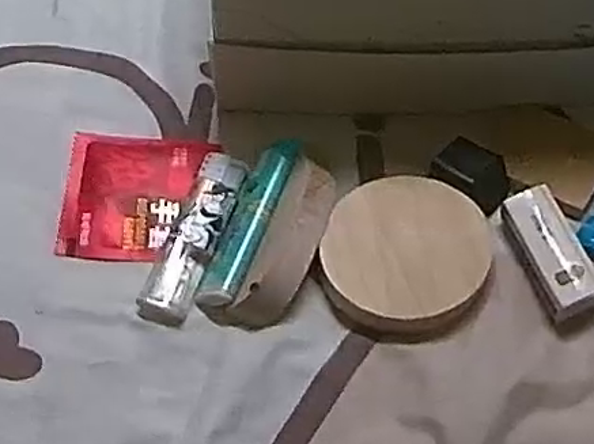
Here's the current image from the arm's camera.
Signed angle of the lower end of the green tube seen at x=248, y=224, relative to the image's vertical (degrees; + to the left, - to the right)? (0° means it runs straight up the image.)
24
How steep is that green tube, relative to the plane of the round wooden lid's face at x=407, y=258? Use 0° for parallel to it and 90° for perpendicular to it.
2 degrees
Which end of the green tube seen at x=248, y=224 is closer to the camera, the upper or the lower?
lower
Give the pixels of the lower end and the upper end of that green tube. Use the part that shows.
x=209, y=310 and x=286, y=137
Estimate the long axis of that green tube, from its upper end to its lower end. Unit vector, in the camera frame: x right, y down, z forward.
x=-0.32, y=0.85, z=-0.42
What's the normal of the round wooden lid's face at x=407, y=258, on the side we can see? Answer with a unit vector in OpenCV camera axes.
x=-0.01, y=-0.47, z=-0.88
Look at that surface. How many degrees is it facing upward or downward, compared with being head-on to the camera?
26 degrees up
